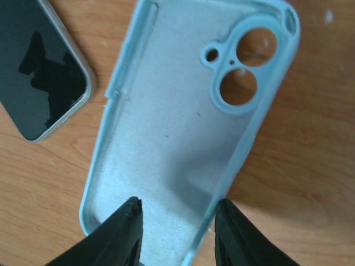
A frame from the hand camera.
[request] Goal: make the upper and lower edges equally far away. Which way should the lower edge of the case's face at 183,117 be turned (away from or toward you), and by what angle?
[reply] Turn it toward me by 5°.
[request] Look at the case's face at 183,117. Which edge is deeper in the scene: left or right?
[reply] Left.
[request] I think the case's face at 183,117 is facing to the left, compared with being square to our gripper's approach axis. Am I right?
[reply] Yes.
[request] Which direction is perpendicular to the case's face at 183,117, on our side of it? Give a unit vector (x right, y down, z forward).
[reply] [-0.29, 0.16, -0.94]
